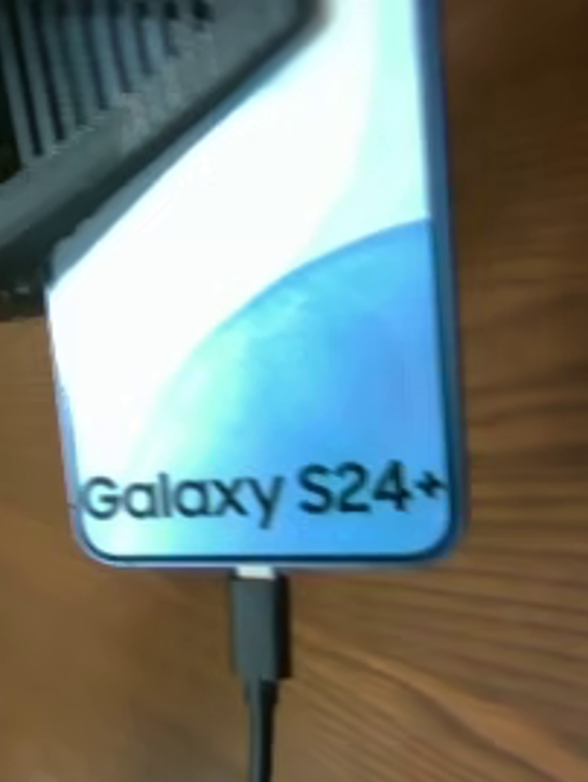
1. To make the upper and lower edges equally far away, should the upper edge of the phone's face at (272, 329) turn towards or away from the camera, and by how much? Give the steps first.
Normal (right, down, forward): (-0.30, 0.08, -0.95)
Result: Turn it away from the camera by 1°.
